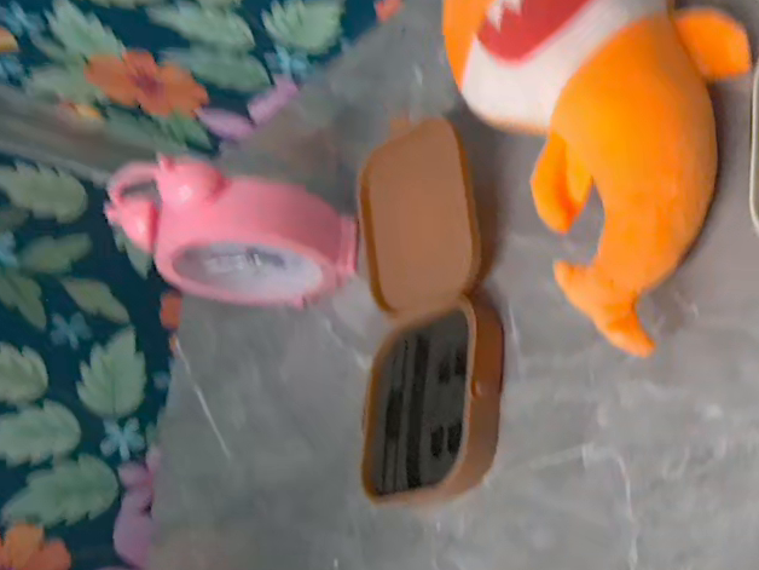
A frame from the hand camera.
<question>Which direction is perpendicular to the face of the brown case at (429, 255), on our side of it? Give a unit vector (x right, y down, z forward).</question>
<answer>[-0.85, -0.03, -0.52]</answer>
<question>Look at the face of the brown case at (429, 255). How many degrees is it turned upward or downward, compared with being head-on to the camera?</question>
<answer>5 degrees upward.</answer>
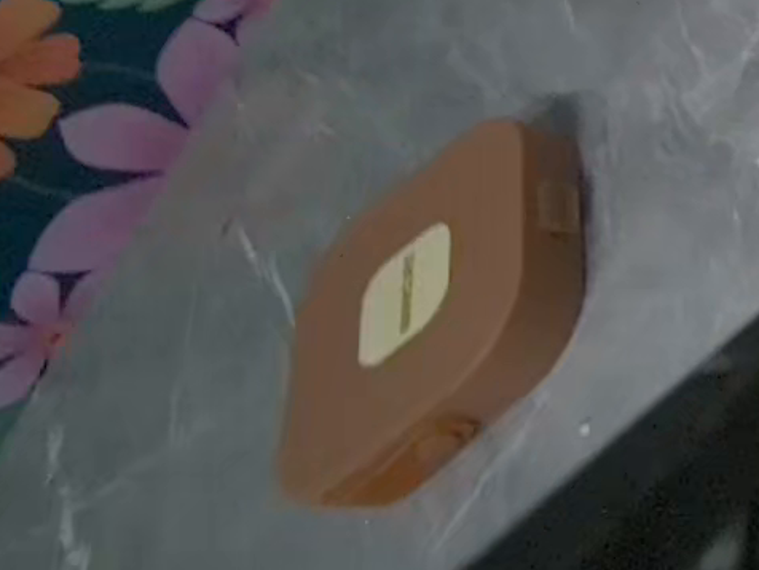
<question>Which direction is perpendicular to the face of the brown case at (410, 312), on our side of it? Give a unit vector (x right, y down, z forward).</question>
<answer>[-0.83, -0.28, -0.48]</answer>
